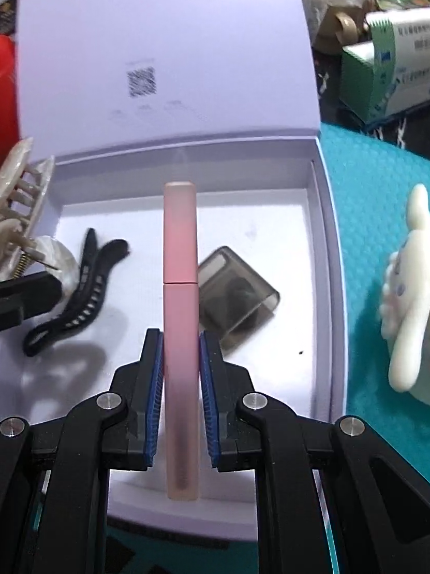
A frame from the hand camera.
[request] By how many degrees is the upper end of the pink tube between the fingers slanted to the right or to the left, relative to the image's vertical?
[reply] 1 degree left
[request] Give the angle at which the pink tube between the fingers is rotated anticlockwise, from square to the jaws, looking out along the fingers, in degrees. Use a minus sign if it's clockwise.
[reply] 1
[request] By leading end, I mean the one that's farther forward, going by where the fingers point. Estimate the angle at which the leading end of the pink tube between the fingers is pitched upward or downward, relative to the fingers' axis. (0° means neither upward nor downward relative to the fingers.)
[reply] 66 degrees up
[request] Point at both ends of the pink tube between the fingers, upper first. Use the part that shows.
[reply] (x=178, y=182) and (x=181, y=500)
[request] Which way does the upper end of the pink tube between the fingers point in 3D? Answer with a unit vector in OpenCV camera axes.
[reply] x=-0.02, y=-1.00, z=0.06
